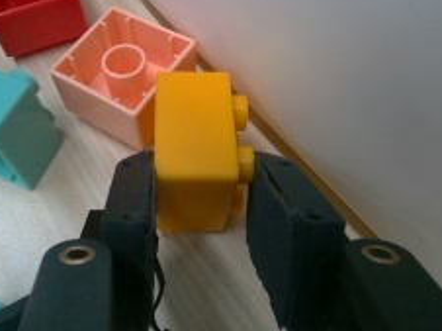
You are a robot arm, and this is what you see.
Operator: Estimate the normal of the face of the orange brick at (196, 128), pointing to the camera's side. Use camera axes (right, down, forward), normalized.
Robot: x=0.08, y=-0.47, z=-0.88
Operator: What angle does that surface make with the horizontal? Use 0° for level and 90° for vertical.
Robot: 2 degrees
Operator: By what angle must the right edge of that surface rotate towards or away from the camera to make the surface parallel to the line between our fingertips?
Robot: Turn it 2 degrees away from the camera
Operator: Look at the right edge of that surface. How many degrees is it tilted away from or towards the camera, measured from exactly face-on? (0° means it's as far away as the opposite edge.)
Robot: 2 degrees away
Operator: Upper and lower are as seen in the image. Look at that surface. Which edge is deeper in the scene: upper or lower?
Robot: Upper
